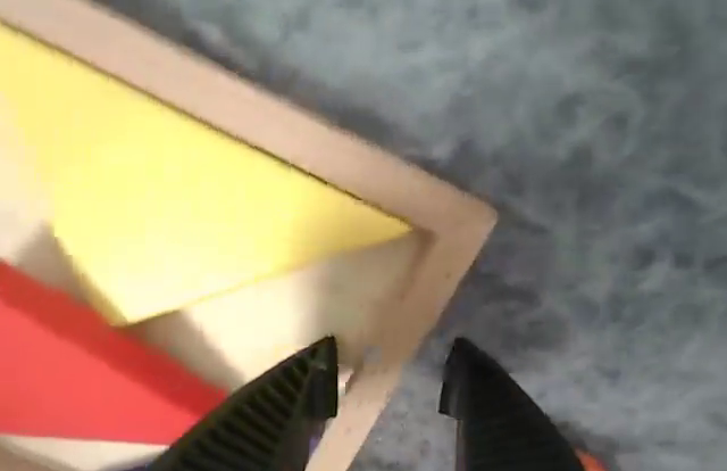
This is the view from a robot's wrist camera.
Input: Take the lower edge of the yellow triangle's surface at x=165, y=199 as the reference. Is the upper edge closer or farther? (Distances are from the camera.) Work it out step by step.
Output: Normal (right, down, forward): (-0.06, 0.29, -0.95)
Result: closer
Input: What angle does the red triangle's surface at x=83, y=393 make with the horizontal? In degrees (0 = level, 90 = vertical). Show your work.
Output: Normal (right, down, forward): (-0.07, 0.33, -0.94)
Up: (-0.06, 0.26, -0.96)
Result: 4 degrees
